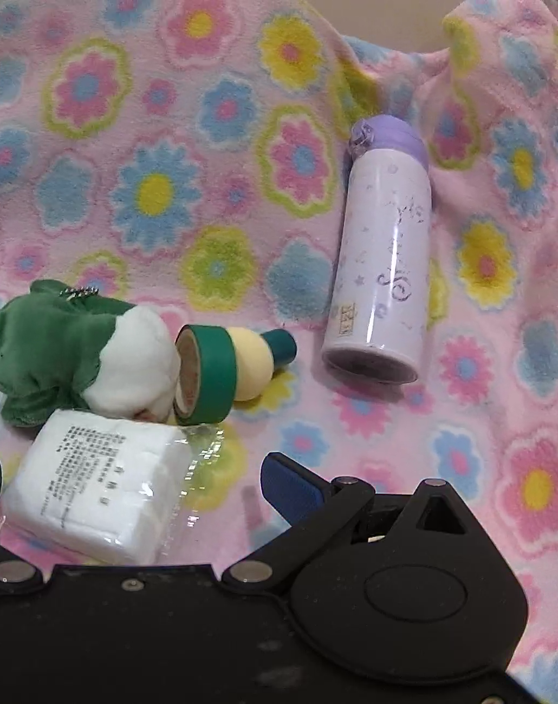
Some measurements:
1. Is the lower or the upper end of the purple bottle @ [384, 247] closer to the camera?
the lower end
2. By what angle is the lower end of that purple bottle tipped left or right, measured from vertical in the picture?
left by 6°
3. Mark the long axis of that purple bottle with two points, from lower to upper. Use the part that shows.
[362, 378] and [389, 115]
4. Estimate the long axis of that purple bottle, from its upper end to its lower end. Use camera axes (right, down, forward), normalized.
x=-0.27, y=0.93, z=-0.25
